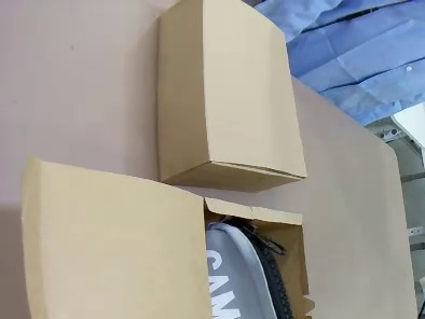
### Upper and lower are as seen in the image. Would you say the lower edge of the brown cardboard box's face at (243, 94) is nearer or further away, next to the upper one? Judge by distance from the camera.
Nearer

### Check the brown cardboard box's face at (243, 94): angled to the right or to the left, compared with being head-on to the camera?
To the right

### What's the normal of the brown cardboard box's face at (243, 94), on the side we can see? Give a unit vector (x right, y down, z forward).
x=0.68, y=-0.28, z=-0.68

